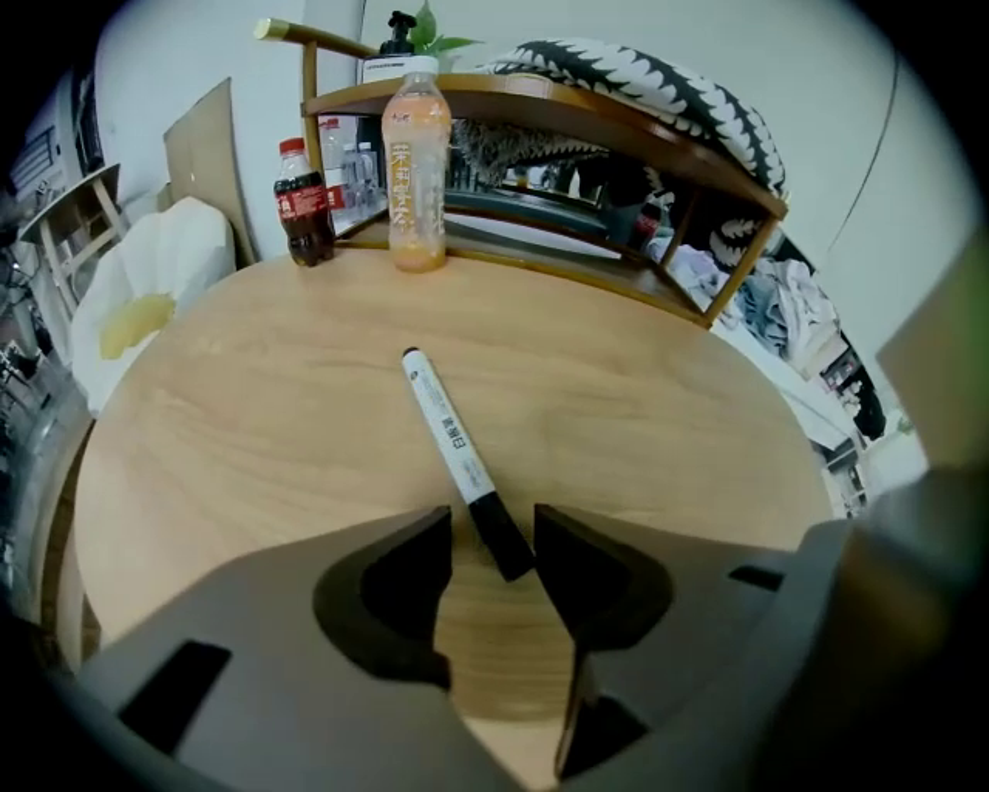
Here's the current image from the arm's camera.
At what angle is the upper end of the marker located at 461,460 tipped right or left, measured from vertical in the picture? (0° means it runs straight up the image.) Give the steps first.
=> Ends: upper 411,348; lower 522,575
Result: 26° left.
